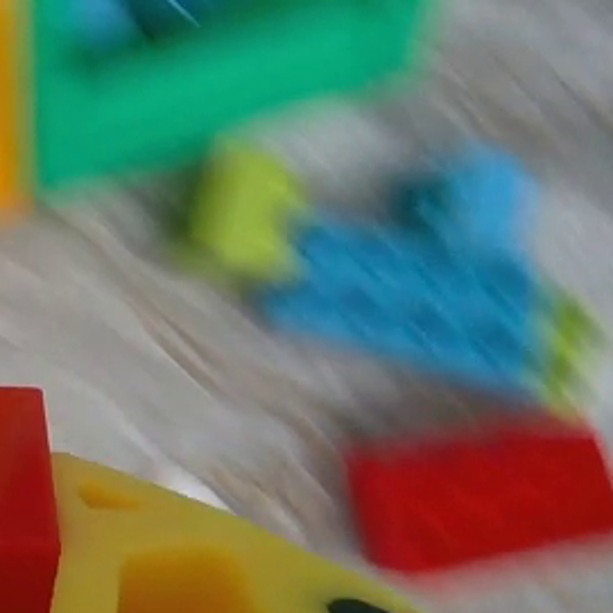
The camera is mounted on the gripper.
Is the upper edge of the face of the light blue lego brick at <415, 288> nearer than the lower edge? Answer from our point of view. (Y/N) N
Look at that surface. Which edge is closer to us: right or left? left
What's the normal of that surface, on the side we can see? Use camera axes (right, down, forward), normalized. [0.18, -0.12, -0.98]
